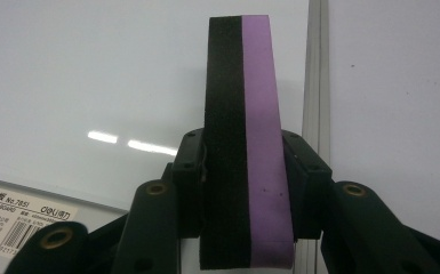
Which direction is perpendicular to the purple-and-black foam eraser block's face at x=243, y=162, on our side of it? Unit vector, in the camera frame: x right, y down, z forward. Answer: x=-0.02, y=-0.44, z=-0.90
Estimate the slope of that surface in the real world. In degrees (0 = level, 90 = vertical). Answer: 3°
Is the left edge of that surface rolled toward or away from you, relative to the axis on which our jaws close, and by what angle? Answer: Away from me by 3°
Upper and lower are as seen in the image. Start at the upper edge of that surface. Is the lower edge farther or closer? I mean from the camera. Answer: Closer
